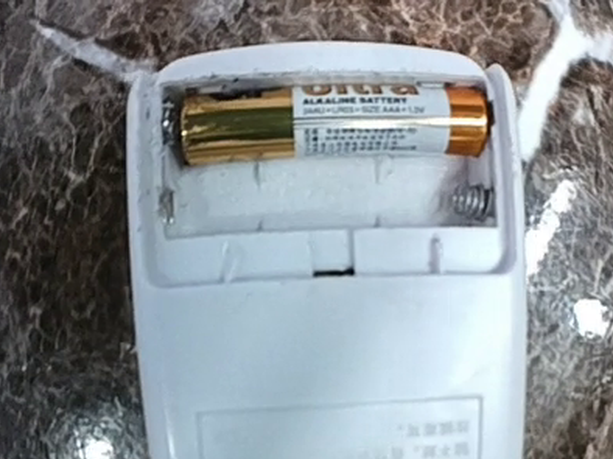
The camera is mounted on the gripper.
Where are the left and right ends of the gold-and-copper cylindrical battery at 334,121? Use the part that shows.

178,134 and 490,121

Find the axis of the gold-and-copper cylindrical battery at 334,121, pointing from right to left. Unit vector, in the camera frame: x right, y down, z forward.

x=-1.00, y=0.07, z=-0.04

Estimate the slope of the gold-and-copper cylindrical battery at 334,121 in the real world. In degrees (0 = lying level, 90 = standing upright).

0°

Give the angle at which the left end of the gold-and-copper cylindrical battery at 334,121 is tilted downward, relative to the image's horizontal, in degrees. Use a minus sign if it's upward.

2

